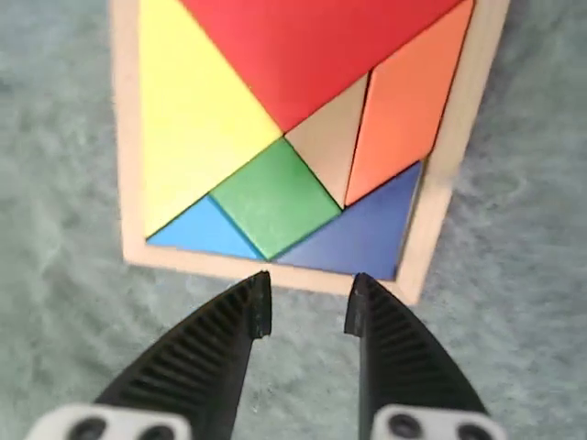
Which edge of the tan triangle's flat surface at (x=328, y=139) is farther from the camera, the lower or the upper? the lower edge
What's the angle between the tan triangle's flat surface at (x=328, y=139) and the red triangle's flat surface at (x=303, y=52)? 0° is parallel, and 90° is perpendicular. 2°
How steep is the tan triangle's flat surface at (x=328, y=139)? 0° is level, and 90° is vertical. 2°
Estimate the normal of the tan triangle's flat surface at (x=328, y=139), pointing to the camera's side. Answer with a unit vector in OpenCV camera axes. x=-0.10, y=0.40, z=-0.91
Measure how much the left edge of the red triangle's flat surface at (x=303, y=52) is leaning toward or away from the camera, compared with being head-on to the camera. 6° away from the camera
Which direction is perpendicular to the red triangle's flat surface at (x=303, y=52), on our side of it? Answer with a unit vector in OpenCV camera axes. x=-0.12, y=0.37, z=-0.92
